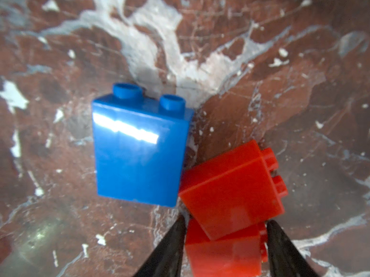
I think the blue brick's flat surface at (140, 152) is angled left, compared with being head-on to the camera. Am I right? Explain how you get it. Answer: Normal (right, down, forward): (-0.17, 0.42, -0.89)
Result: yes
